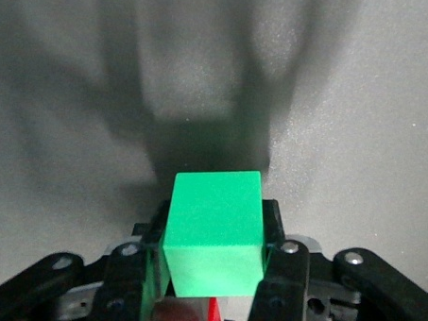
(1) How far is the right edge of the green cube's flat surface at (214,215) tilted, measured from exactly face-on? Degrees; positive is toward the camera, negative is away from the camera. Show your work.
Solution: Normal (right, down, forward): (-0.06, -0.71, -0.70)
Result: 4
